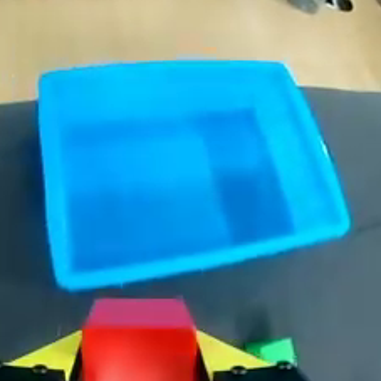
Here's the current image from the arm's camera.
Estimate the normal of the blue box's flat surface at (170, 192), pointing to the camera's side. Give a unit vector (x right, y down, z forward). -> [0.26, -0.36, -0.90]
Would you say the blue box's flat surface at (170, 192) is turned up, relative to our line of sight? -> yes
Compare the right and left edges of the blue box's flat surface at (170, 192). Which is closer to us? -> left
